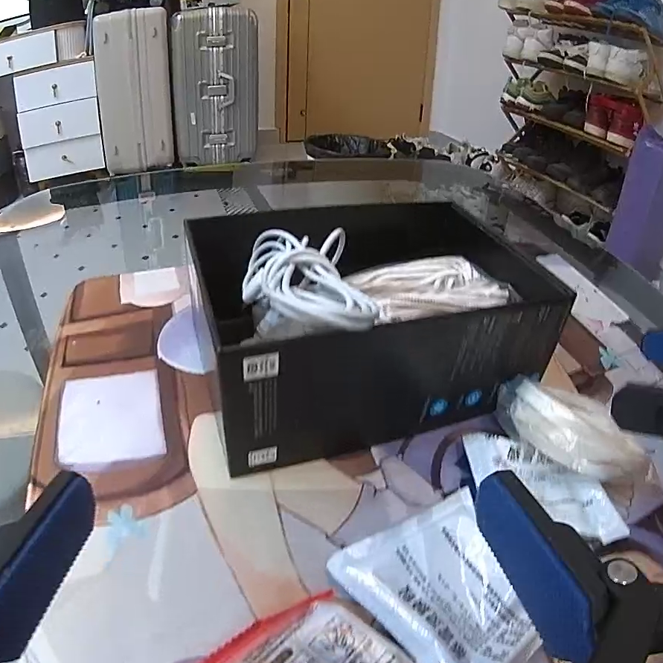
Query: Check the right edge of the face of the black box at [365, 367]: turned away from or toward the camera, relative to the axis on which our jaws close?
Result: away from the camera
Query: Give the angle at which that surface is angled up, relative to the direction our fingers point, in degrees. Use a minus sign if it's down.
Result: -23
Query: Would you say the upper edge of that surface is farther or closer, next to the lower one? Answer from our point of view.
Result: closer
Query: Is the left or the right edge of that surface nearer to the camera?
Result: the left edge
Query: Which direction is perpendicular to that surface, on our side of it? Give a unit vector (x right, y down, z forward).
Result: x=0.36, y=0.58, z=-0.73
